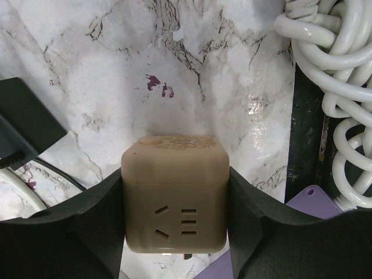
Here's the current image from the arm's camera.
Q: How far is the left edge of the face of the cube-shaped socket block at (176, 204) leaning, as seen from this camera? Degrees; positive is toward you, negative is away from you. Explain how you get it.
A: Normal (right, down, forward): (-0.01, 0.14, -0.99)
Result: -3
